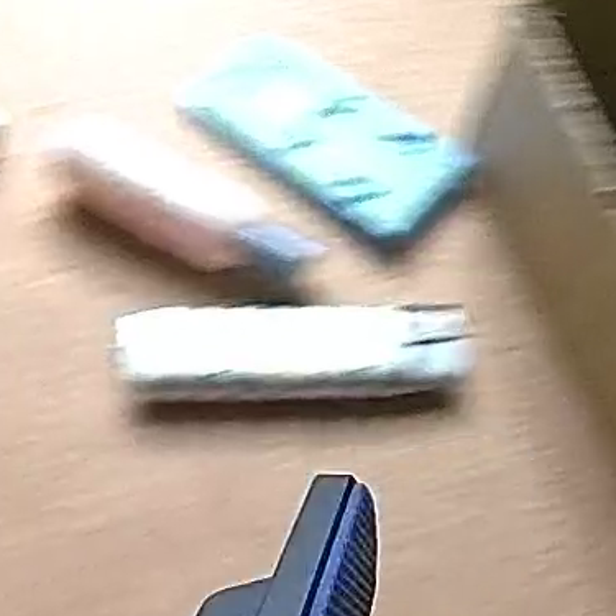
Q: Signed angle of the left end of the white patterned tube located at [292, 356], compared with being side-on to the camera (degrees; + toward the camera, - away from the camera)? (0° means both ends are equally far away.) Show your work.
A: Ends: left [112, 356]; right [472, 354]
Axis, right to left (right, down, forward): x=-0.99, y=0.00, z=-0.14
Result: 7
